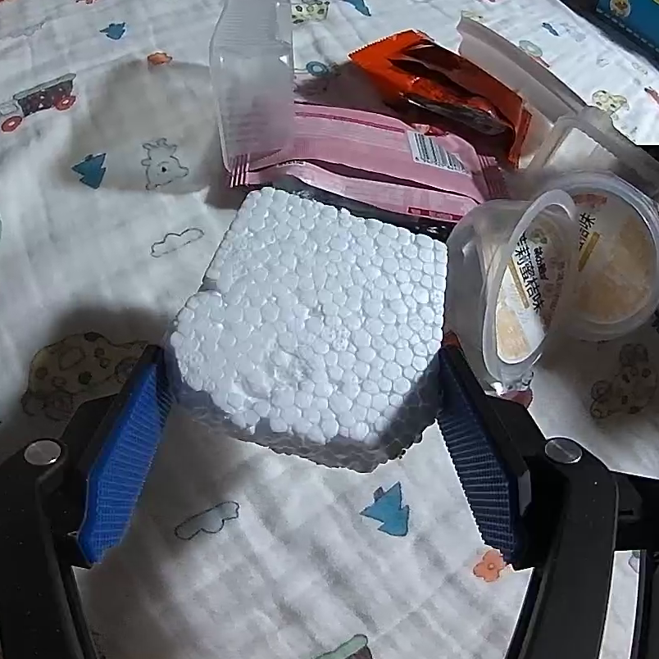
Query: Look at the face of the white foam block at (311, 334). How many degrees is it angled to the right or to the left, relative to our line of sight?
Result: 7° right
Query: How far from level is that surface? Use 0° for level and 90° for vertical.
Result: 4°
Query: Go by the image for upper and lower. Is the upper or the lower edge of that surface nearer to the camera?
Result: lower
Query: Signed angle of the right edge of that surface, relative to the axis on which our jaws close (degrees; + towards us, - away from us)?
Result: -4
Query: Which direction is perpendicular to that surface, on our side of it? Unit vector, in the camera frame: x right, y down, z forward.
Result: x=0.14, y=-0.43, z=-0.89
